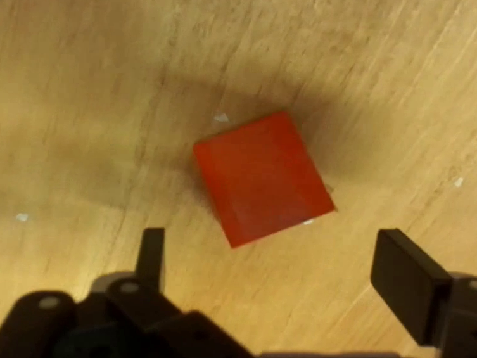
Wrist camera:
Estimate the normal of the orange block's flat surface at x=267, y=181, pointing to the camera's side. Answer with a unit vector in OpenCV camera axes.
[-0.06, -0.36, -0.93]
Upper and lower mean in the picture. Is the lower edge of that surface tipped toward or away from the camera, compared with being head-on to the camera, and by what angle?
toward by 21 degrees
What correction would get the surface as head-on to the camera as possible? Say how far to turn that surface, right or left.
0 degrees
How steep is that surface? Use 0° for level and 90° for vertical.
58 degrees
